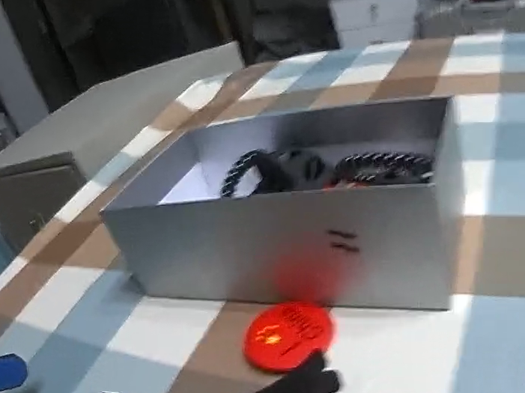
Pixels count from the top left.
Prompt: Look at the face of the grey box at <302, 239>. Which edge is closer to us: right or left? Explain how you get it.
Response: Normal (right, down, forward): (-0.40, 0.54, -0.74)
Result: the right edge

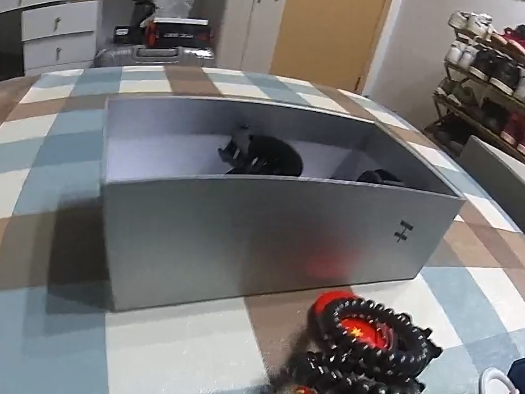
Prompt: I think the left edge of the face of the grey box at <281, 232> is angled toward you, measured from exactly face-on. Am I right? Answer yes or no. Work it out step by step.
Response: Normal (right, down, forward): (0.34, 0.55, -0.76)
Result: yes

